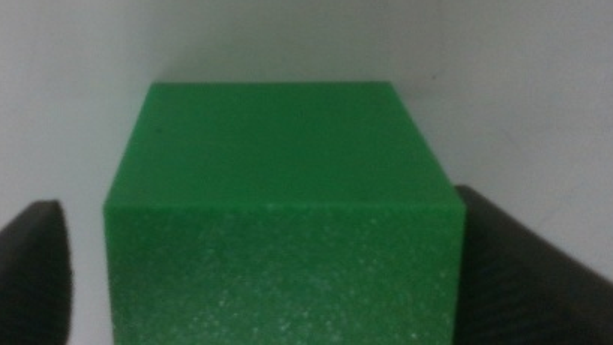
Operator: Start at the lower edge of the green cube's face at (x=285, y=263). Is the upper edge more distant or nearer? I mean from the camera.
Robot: Nearer.
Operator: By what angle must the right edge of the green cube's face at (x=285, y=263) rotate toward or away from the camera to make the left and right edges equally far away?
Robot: Turn it 6° toward the camera.
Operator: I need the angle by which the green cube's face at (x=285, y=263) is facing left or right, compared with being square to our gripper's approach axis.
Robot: 1° right.
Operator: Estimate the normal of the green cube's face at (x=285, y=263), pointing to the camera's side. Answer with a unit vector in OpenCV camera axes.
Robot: [0.12, 0.42, -0.90]
